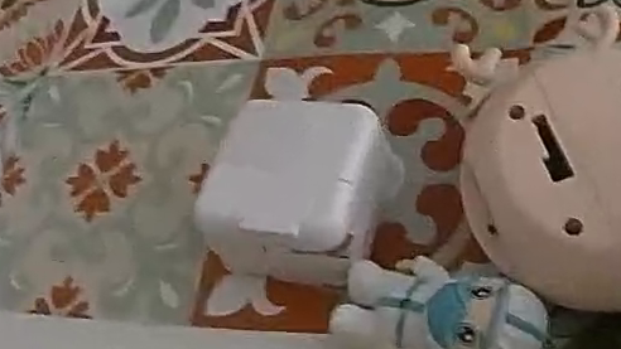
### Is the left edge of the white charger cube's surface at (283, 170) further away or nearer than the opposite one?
Further away.

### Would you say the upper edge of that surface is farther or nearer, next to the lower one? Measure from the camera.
Farther.

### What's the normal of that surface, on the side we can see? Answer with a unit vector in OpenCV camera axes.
(-0.27, -0.58, -0.77)

